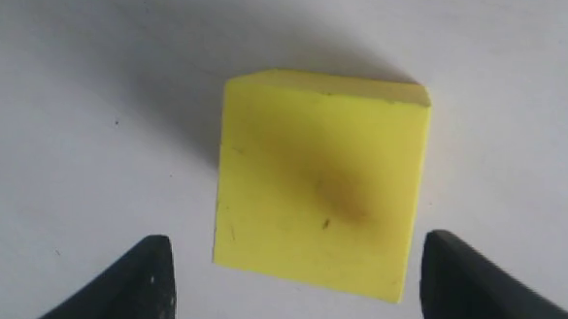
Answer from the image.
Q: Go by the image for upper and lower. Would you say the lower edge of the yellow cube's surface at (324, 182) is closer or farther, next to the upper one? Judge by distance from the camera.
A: Farther
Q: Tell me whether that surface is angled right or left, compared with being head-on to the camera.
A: Left
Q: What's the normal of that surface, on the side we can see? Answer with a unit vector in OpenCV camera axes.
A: [-0.25, 0.22, -0.94]
